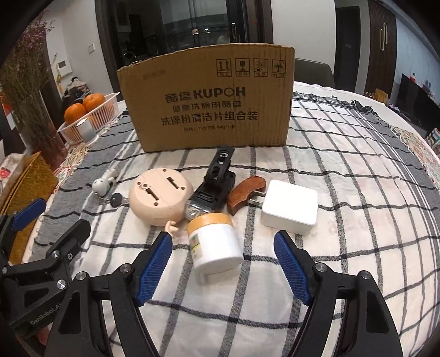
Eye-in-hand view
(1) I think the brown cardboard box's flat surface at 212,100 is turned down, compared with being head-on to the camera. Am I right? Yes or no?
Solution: yes
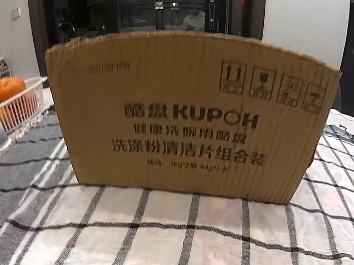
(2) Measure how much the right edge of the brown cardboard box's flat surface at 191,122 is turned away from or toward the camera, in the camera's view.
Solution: 4° toward
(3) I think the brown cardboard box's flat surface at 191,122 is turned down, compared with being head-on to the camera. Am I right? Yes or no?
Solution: yes
